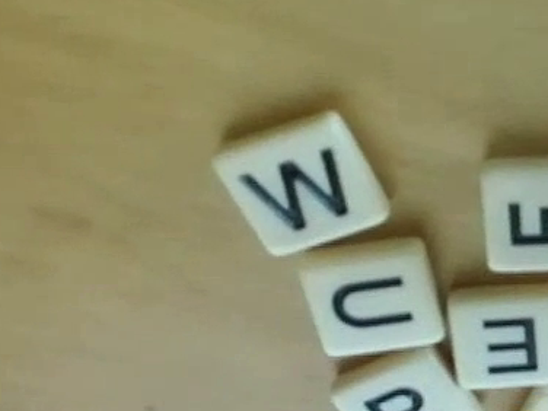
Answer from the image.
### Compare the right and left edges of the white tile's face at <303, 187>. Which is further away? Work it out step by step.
Normal (right, down, forward): x=-0.20, y=0.52, z=-0.83
Result: The left edge.

